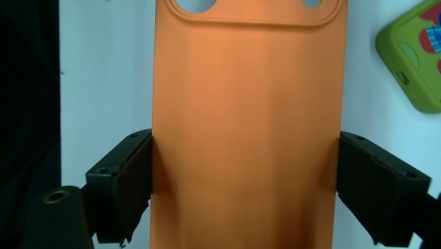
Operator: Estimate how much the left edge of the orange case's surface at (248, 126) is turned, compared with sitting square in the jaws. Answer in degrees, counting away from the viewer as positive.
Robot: -1
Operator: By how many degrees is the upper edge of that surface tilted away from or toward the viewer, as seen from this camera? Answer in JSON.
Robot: {"direction": "toward", "degrees": 3}
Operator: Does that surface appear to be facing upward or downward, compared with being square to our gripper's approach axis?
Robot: Up.
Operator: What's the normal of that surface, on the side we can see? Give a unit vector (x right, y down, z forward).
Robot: (0.02, 0.04, -1.00)
